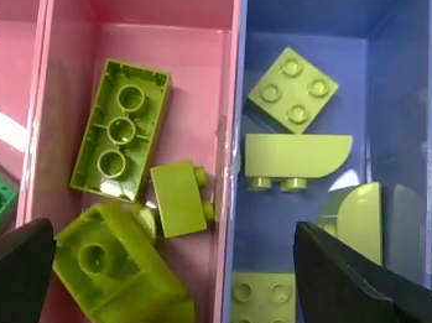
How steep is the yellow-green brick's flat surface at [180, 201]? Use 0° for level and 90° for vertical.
2°
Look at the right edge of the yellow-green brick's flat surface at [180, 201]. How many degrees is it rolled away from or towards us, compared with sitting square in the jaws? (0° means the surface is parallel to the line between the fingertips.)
0°
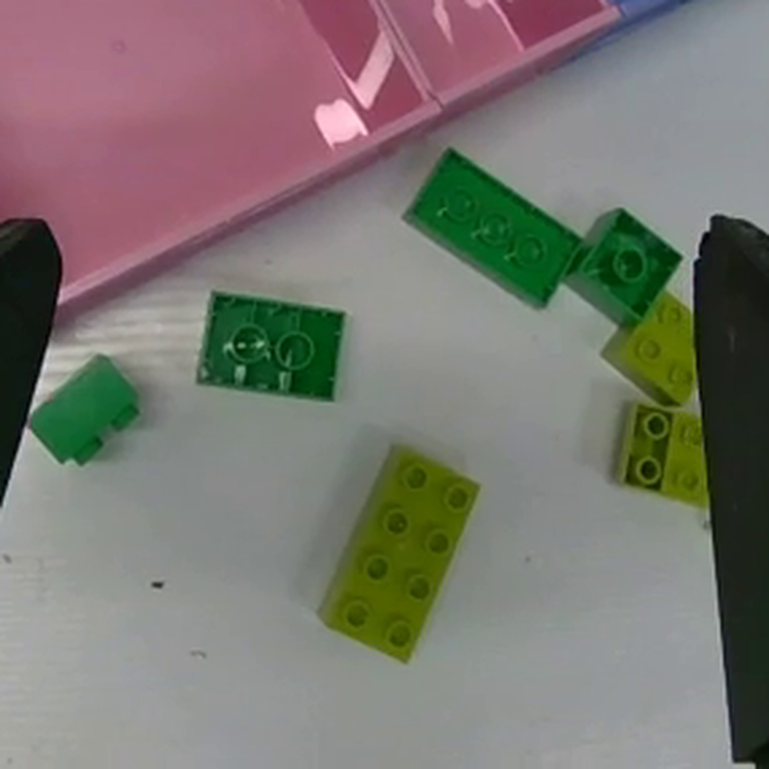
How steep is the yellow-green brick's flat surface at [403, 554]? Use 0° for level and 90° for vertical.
1°
